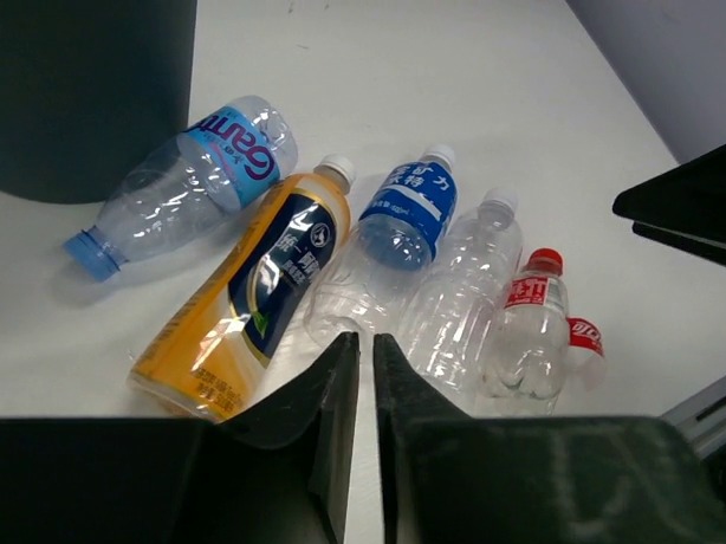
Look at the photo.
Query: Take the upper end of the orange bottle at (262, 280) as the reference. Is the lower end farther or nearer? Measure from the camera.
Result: Nearer.
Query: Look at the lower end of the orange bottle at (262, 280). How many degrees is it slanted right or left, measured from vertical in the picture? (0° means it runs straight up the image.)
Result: Left by 33 degrees.
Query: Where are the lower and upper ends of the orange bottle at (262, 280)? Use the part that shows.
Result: (177, 412) and (342, 157)
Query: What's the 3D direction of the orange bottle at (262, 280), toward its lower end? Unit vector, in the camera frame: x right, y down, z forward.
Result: [-0.38, 0.75, -0.54]
